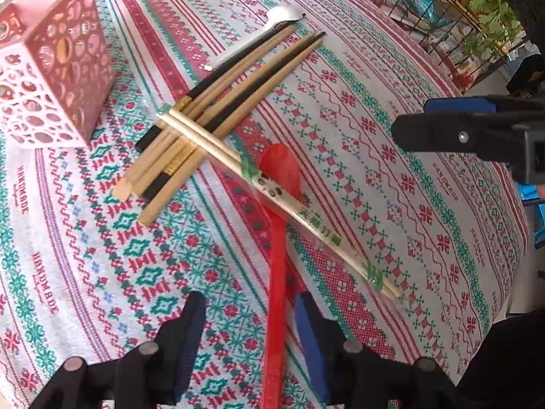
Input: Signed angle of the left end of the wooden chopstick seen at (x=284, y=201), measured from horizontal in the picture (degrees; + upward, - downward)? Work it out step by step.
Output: Ends: left (x=163, y=111); right (x=397, y=299)
Result: 39
